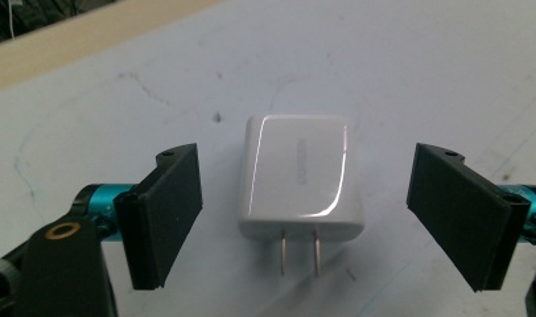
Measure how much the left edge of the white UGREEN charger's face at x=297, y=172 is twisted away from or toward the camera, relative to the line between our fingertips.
0°
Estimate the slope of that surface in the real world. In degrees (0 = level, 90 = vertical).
0°
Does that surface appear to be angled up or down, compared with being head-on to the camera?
up
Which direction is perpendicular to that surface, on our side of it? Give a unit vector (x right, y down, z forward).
(-0.03, -0.50, -0.86)
